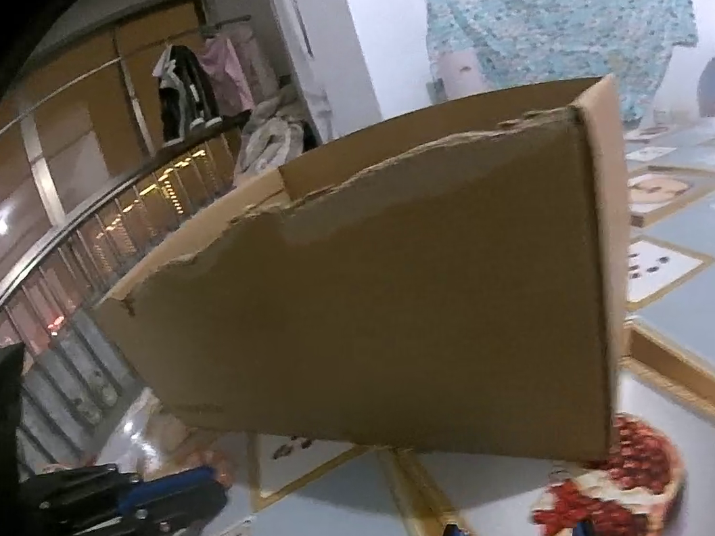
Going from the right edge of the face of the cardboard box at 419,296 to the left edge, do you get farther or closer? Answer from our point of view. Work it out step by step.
Normal (right, down, forward): [-0.47, 0.53, -0.71]
Result: Farther

